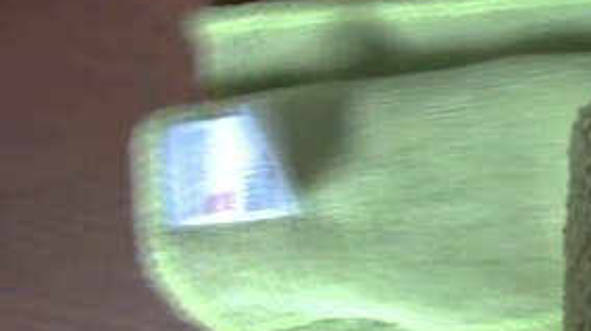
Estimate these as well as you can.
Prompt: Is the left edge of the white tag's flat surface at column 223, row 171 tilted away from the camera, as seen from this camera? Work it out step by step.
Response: Normal (right, down, forward): (-0.41, 0.12, -0.90)
Result: Yep.

